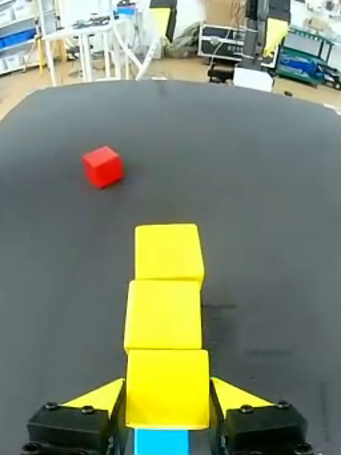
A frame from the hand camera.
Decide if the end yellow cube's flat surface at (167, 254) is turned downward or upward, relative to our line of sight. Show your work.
Normal (right, down, forward): (0.01, -0.66, -0.75)
Result: Up
